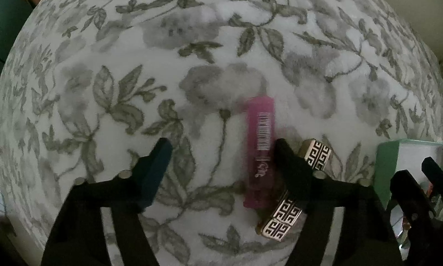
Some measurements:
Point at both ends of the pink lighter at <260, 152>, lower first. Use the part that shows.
<258, 208> and <259, 96>
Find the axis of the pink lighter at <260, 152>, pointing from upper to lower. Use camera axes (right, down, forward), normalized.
(-0.03, 0.99, -0.12)
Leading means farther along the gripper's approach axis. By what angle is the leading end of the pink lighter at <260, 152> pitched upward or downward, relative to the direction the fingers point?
Up by 55°.
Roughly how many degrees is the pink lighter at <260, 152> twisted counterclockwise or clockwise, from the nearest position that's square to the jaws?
CW by 2°.
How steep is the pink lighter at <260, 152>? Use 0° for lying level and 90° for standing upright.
2°.
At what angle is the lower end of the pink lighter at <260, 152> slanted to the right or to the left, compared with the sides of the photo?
0°.
